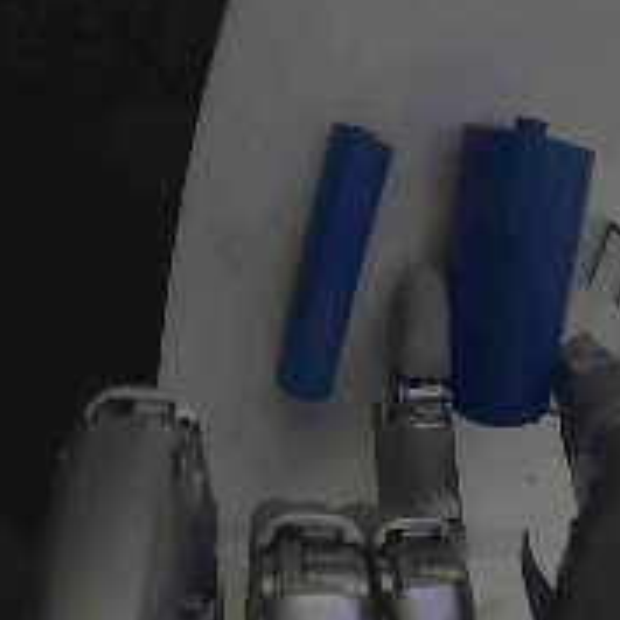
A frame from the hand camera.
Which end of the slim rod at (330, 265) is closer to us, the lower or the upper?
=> Upper.
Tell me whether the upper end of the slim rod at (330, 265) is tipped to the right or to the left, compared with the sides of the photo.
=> Right.
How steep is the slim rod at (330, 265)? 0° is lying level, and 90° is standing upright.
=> 1 deg.
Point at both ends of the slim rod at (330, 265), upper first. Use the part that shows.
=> (367, 130) and (300, 401)
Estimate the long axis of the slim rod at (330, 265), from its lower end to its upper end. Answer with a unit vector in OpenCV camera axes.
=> [0.26, -0.94, -0.23]
